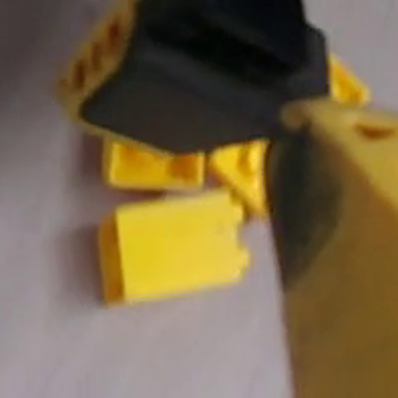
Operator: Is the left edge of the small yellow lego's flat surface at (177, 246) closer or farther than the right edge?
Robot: Closer
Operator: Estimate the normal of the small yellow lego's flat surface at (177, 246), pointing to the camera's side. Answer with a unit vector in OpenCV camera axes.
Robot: (0.32, -0.19, -0.93)
